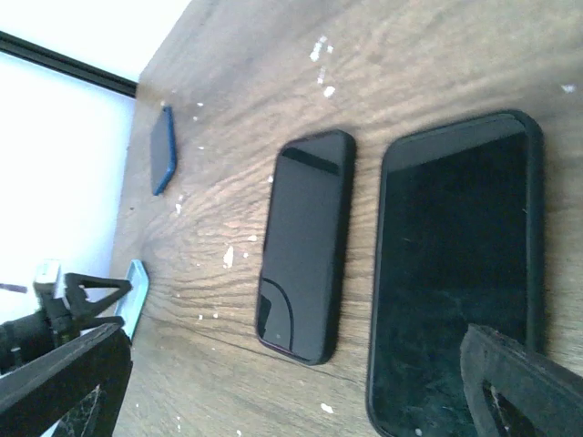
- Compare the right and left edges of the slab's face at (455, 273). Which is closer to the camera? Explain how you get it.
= Normal (right, down, forward): (-0.76, -0.17, -0.62)
Result: right
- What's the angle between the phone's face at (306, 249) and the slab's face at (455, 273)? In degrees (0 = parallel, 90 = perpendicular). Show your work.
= Normal (right, down, forward): (-0.77, -0.17, -0.62)
Other normal: (-0.76, -0.17, -0.62)
Result: 0 degrees
